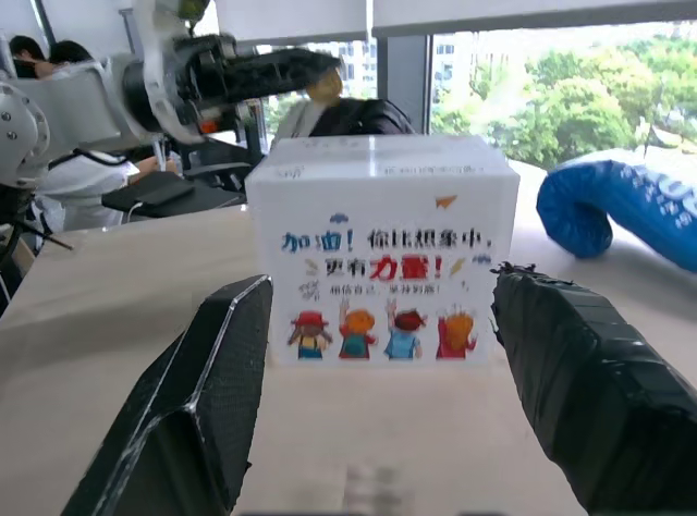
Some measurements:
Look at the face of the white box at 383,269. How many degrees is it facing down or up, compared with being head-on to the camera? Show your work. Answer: Normal (right, down, forward): (-0.11, 0.38, -0.92)
Result: down by 24°
